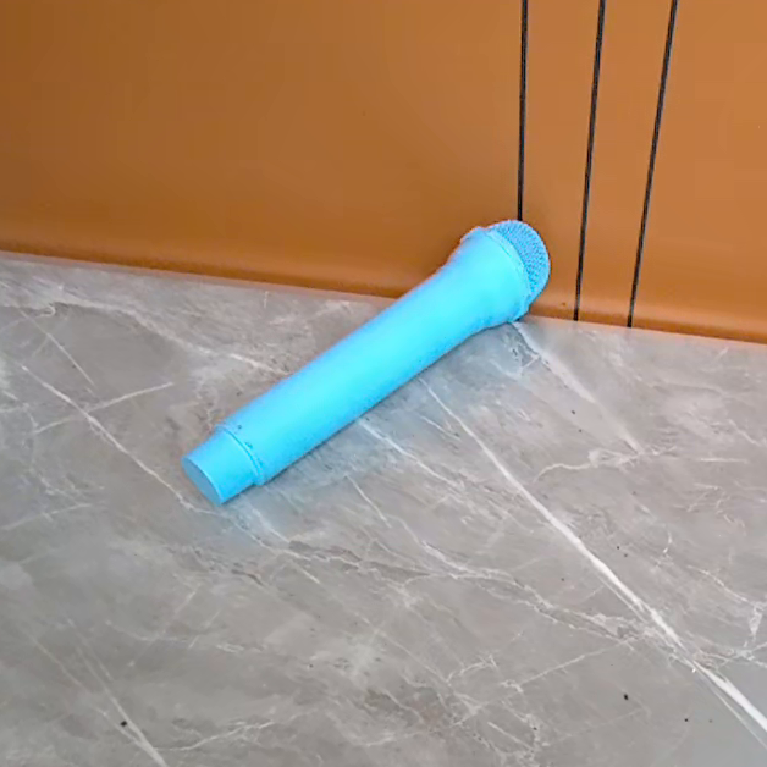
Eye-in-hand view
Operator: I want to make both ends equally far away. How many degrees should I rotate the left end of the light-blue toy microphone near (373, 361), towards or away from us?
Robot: Turn it 29 degrees away from us
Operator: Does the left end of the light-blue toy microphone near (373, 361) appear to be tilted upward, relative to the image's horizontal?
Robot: No
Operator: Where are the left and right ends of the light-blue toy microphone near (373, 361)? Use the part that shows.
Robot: (198, 488) and (540, 239)
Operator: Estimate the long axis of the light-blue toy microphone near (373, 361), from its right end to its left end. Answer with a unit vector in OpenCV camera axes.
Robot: x=-0.72, y=0.53, z=-0.45
